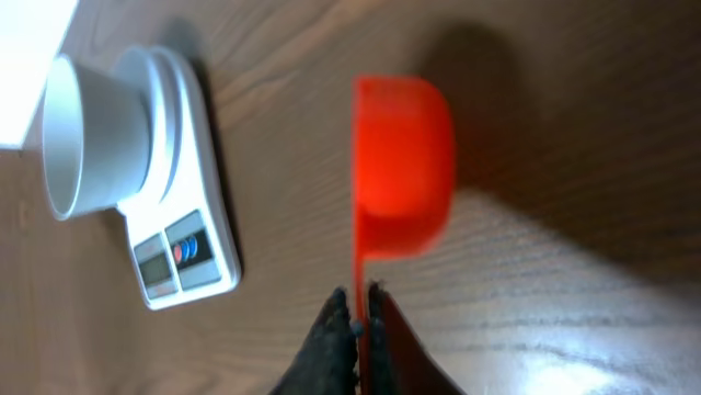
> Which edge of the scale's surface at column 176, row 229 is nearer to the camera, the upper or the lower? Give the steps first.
Normal (right, down, forward): x=-0.60, y=0.12, z=-0.79
Result: upper
